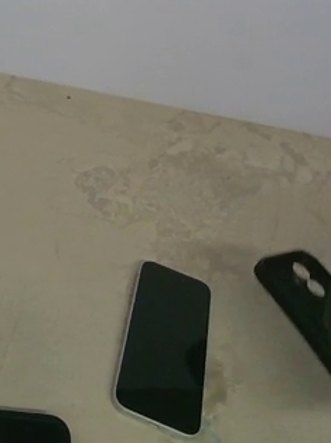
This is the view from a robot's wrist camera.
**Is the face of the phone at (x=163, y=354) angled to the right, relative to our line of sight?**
Yes.

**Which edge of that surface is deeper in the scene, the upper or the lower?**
The upper edge.

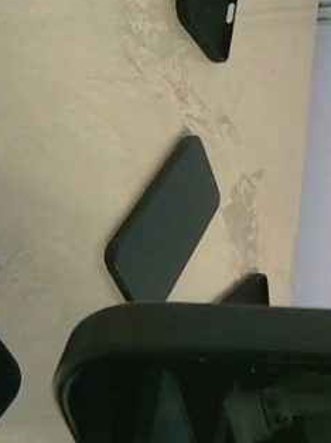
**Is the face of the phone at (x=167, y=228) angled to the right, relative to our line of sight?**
Yes.

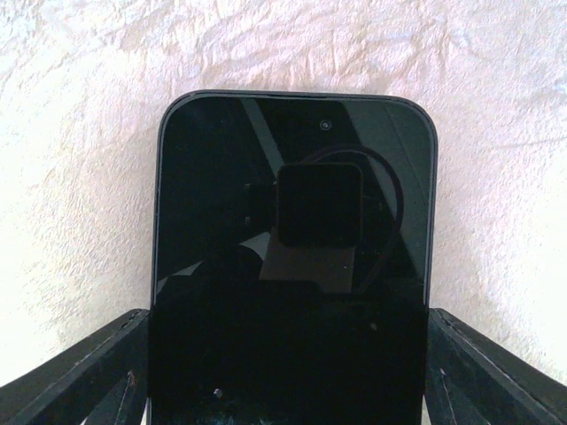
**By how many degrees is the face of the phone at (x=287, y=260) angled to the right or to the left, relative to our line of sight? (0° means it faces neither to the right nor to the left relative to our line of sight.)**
0 degrees.

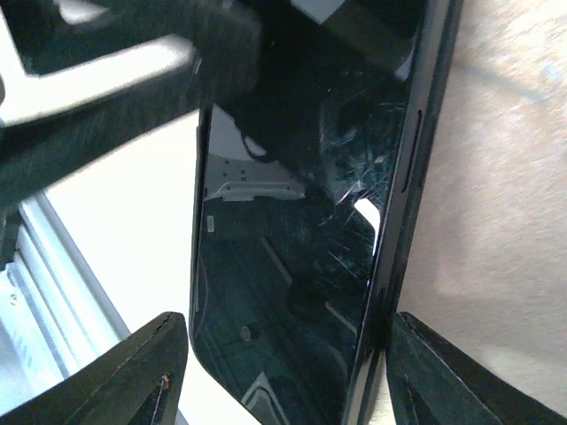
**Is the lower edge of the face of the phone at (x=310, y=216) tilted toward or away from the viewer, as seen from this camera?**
Away from the viewer.

